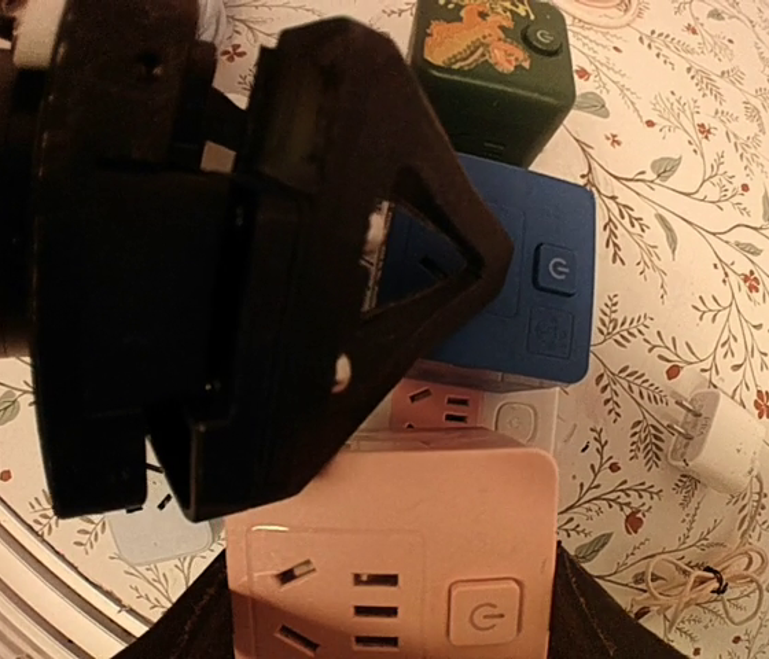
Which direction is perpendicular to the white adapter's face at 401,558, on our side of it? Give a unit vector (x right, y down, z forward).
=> (0.02, -0.16, -0.99)
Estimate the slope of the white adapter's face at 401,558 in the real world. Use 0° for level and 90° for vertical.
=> 4°
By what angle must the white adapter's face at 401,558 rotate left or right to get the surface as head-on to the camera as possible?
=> Turn it left by 3°
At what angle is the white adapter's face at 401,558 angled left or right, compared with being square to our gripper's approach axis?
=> Right by 2°
